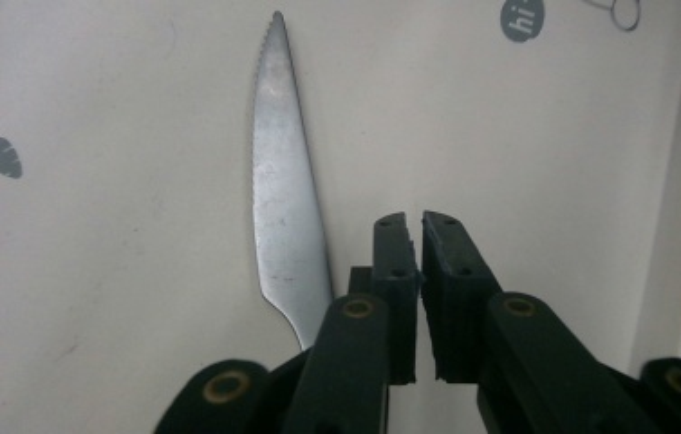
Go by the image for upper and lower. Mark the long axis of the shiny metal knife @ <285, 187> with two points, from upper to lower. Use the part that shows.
<265, 13> and <303, 348>
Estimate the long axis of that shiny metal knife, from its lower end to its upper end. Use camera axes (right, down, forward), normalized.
(-0.14, -0.96, 0.23)
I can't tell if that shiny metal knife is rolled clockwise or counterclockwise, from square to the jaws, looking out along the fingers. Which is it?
CCW
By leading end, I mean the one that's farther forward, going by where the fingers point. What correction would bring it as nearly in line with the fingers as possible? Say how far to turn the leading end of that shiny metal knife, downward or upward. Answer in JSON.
{"turn": "down", "degrees": 60}
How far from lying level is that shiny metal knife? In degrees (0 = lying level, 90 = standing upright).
0°
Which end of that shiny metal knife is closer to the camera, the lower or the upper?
Lower
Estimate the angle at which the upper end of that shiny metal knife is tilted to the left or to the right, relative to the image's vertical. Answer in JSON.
{"direction": "left", "degrees": 6}
